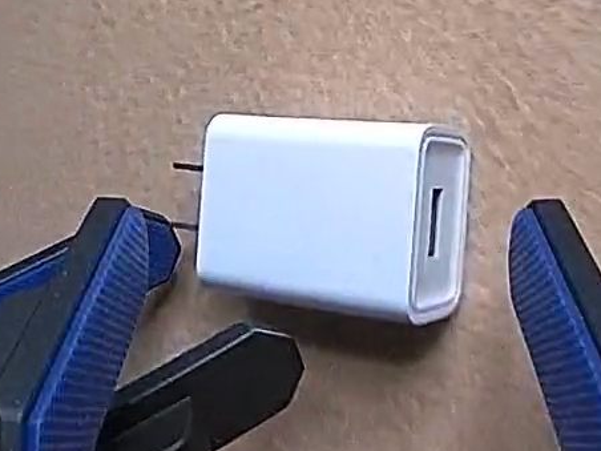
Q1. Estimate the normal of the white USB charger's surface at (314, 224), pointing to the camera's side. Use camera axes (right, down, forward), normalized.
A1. (-0.55, 0.03, -0.83)

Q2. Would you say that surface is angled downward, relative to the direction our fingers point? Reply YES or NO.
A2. NO

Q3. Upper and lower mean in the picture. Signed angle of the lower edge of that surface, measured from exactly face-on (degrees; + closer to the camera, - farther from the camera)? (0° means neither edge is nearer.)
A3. -2

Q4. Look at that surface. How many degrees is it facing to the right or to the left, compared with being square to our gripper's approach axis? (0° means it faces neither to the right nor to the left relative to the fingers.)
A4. 36° to the left.

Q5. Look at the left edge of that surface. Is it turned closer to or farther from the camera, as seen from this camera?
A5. Farther from the camera.

